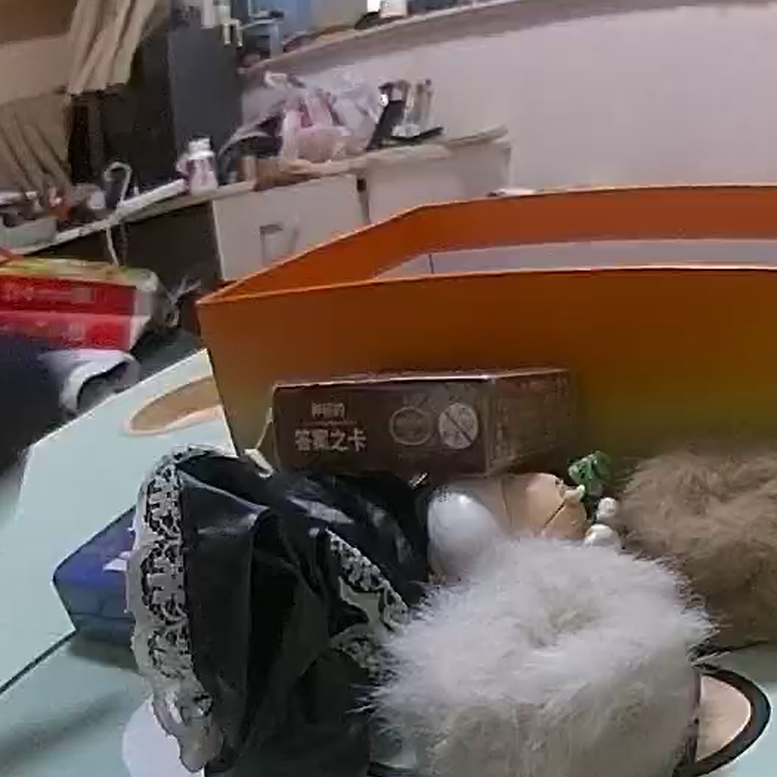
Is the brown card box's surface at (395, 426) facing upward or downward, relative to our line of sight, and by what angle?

downward by 3 deg

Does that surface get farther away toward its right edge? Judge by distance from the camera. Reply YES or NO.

NO

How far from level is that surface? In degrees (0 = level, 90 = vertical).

70 deg

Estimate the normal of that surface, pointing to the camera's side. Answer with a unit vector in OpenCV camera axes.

[-0.51, 0.01, -0.86]

